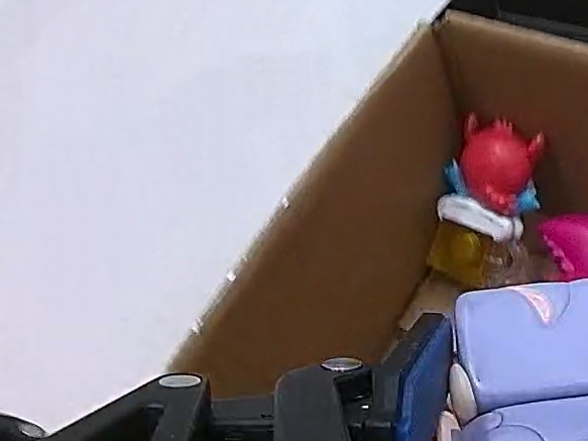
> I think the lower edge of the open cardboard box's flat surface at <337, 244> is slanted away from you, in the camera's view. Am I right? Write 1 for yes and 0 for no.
1
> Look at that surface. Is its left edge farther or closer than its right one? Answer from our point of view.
closer
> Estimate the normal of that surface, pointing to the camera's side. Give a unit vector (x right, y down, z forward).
(0.69, 0.29, -0.66)
